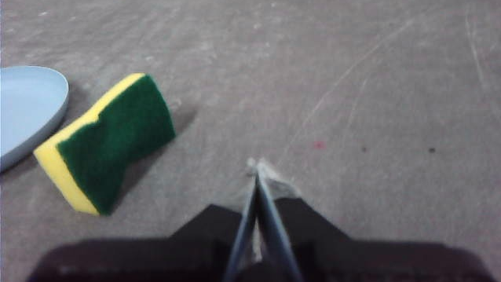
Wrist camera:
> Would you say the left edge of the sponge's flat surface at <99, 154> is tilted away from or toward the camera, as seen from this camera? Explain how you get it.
Normal (right, down, forward): [0.95, 0.09, -0.29]
Result: Toward the camera.
